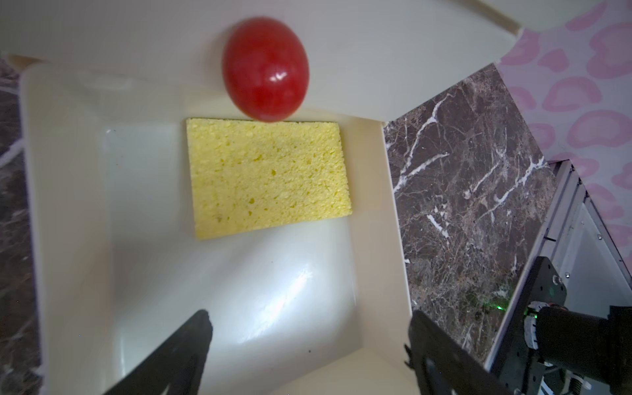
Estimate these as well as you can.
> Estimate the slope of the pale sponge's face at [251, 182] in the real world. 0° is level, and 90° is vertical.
3°
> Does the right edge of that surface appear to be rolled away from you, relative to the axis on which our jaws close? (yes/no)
Yes
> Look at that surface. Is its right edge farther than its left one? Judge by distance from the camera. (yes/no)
Yes
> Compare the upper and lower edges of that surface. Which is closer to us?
Lower
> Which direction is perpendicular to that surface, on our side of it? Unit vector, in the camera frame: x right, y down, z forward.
x=0.41, y=-0.11, z=-0.90
